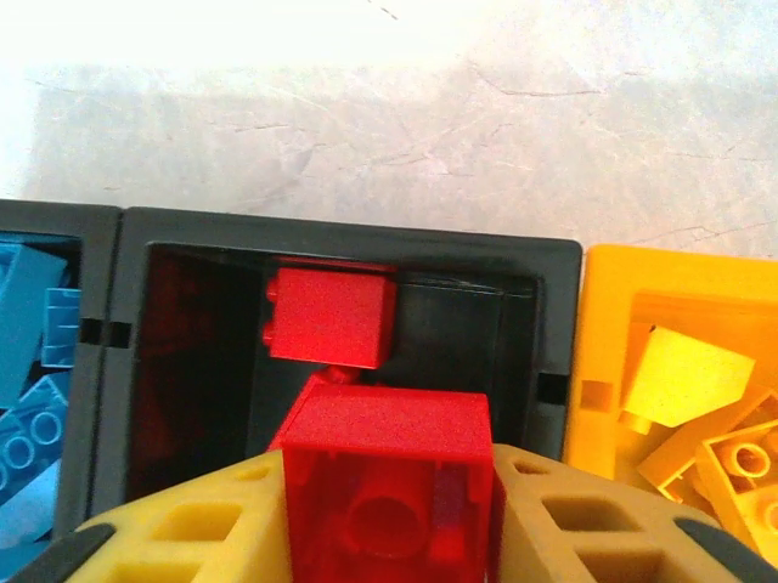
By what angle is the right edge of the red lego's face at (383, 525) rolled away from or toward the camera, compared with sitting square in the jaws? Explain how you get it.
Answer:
Normal (right, down, forward): [-0.09, 0.20, -0.98]
Line between the fingertips: [1.00, -0.01, 0.00]
Result: 5° toward the camera.
